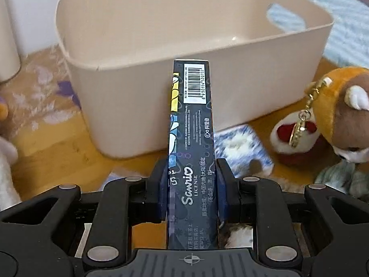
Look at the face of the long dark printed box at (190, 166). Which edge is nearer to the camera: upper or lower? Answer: Lower
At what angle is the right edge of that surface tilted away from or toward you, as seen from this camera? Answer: 4° away
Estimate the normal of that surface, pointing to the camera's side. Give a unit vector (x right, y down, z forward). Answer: x=0.05, y=-0.61, z=-0.79
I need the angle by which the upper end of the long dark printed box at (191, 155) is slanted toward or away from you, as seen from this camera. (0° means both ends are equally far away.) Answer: 39° away
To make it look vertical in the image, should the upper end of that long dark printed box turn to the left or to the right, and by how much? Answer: 0°
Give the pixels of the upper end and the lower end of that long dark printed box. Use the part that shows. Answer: (191, 59) and (191, 250)
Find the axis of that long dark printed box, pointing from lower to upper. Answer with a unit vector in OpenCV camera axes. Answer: x=0.02, y=-0.79, z=0.62
